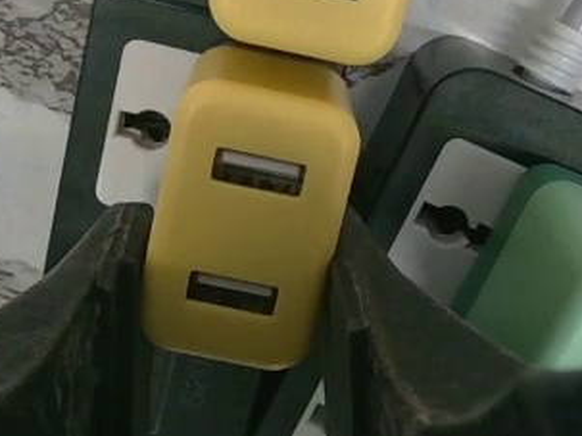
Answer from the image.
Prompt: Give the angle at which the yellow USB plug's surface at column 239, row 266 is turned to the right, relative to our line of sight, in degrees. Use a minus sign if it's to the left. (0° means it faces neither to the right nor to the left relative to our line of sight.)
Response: -4

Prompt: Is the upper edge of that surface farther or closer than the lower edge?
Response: closer

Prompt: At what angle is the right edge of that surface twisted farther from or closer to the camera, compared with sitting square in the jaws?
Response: 2° closer

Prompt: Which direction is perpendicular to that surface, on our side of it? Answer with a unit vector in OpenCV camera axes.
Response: [-0.01, 0.42, -0.91]

